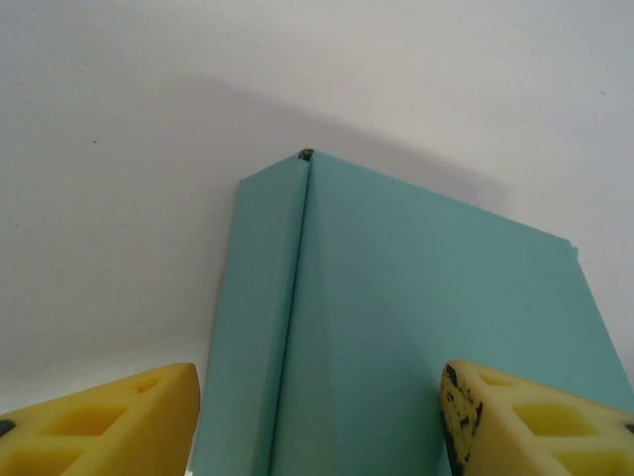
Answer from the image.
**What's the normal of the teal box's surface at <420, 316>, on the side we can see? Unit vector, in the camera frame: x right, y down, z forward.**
[0.52, -0.41, -0.75]

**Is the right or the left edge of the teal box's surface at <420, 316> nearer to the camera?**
left

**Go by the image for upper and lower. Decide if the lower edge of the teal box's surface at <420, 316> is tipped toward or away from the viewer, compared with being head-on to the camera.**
toward

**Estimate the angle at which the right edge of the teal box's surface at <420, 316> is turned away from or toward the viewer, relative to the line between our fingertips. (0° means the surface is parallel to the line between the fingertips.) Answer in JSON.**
{"direction": "away", "degrees": 32}

